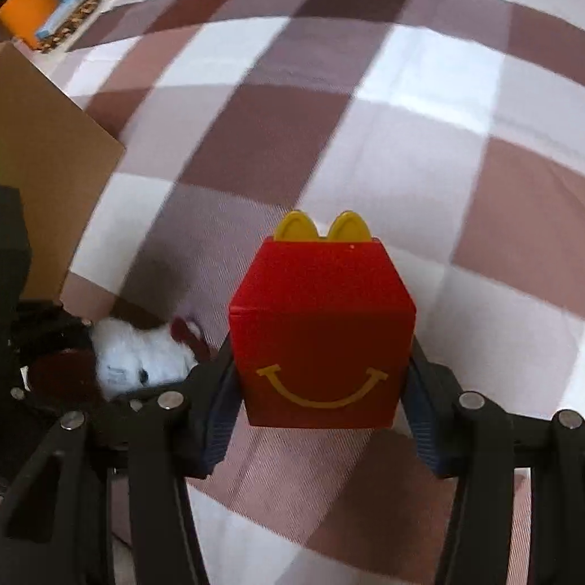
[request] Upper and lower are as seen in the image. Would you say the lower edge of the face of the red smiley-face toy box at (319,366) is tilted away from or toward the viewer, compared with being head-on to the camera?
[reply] Away from the viewer.
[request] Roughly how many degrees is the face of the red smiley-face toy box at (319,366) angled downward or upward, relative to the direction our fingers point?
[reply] 3 degrees downward.
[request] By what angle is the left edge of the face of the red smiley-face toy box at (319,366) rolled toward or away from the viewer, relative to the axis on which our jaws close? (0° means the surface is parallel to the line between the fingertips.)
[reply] 0 degrees.
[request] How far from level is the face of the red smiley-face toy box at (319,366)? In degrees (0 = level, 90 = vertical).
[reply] 38 degrees.
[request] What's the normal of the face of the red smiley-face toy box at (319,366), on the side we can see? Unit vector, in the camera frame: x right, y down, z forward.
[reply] [-0.06, 0.44, -0.90]
